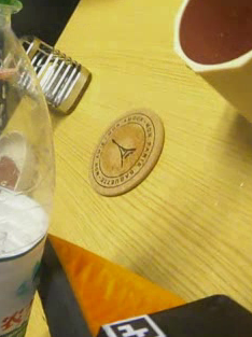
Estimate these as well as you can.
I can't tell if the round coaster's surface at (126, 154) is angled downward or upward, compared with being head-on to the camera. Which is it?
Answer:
Up
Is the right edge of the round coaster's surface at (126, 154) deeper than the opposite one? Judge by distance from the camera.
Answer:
No
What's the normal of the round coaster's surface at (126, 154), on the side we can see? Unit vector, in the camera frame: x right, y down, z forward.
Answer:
[-0.71, -0.39, -0.59]
